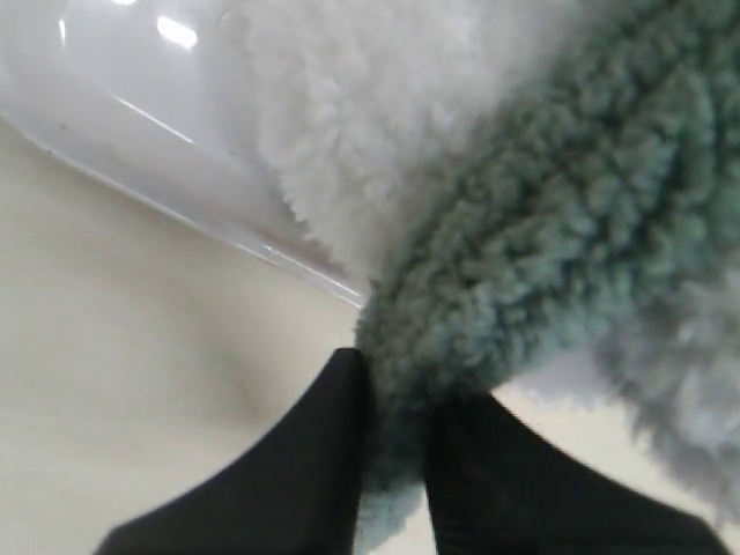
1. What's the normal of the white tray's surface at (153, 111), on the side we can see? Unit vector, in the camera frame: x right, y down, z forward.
(0.43, 0.35, -0.83)
